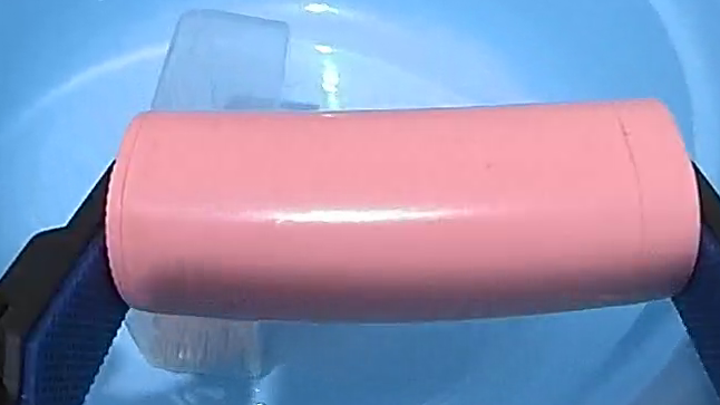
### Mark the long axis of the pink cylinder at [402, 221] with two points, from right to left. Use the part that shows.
[699, 198] and [105, 212]

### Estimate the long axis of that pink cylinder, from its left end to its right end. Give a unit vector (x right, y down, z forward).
x=1.00, y=-0.01, z=-0.06

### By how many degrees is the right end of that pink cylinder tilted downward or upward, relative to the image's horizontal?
1° up

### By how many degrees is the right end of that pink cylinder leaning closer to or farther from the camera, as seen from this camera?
0°

